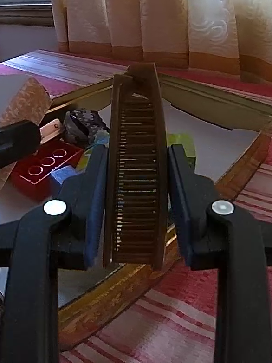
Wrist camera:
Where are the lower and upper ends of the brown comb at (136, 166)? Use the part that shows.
(137, 269) and (136, 62)

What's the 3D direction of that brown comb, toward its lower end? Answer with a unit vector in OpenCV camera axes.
x=0.00, y=0.95, z=-0.32

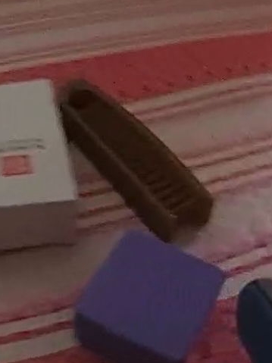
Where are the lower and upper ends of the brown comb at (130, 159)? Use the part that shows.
(195, 234) and (63, 86)

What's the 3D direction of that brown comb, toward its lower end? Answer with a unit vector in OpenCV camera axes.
x=0.55, y=0.63, z=-0.55

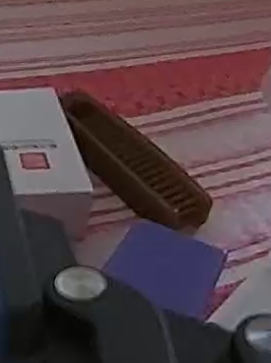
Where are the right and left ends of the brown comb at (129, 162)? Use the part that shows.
(199, 230) and (59, 93)

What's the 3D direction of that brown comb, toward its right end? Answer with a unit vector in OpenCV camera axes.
x=0.59, y=0.59, z=-0.55

